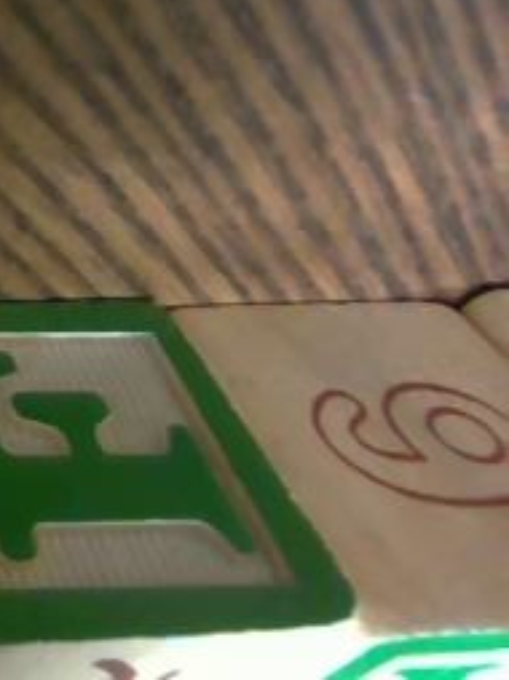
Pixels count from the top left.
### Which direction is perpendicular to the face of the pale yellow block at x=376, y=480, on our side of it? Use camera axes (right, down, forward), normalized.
[0.50, -0.58, -0.64]

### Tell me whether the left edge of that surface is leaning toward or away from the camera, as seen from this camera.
toward

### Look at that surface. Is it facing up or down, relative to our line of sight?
up

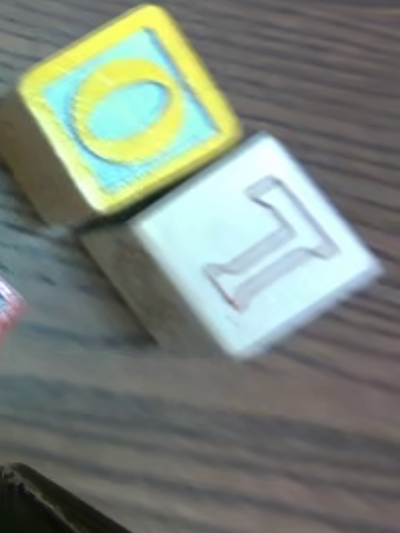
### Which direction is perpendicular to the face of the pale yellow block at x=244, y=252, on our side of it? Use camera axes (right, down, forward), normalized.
[0.41, 0.01, -0.91]

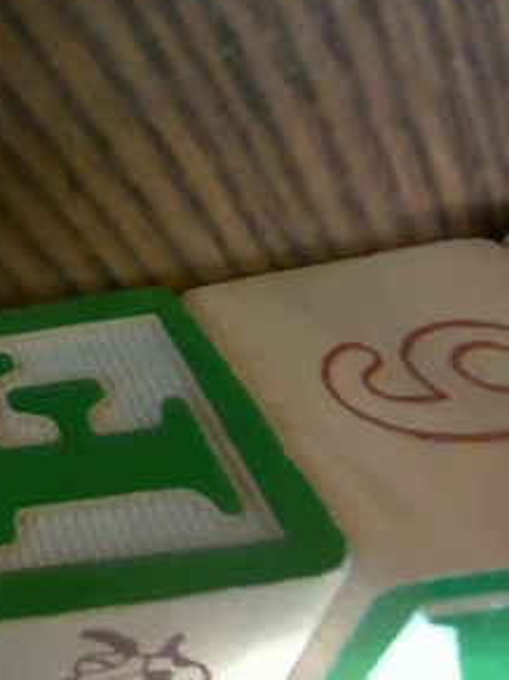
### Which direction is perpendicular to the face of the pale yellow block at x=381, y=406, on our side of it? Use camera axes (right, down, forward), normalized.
[0.28, -0.62, -0.74]

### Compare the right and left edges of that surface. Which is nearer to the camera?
left

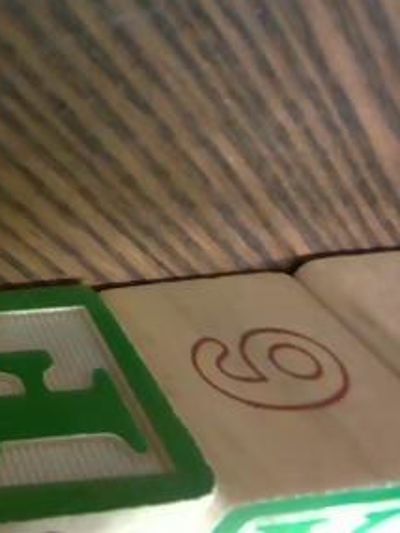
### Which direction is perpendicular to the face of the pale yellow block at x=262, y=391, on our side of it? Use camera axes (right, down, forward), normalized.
[0.36, -0.68, -0.64]

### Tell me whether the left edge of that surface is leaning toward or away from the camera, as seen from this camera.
toward

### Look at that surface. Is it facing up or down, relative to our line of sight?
up

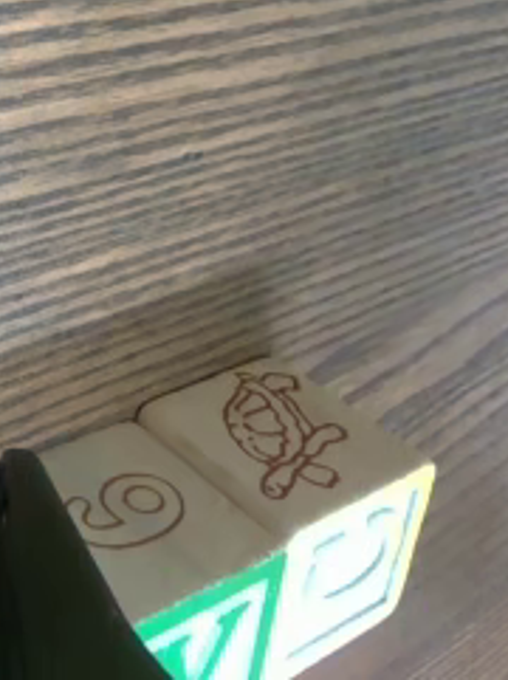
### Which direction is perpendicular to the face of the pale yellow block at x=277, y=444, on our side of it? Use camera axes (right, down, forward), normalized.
[0.14, -0.84, -0.53]

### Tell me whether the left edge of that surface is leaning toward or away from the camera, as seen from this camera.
toward

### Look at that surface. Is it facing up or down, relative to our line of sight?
up

